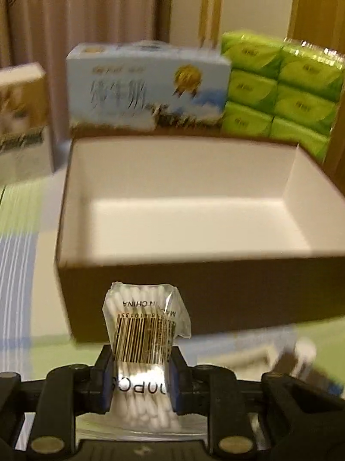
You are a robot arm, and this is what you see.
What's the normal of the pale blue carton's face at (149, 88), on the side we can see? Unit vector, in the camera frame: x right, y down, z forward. [0.10, 0.64, -0.76]
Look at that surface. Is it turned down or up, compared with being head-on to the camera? Down.
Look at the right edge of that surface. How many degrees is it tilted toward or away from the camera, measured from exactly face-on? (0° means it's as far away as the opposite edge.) 3 degrees away from the camera.
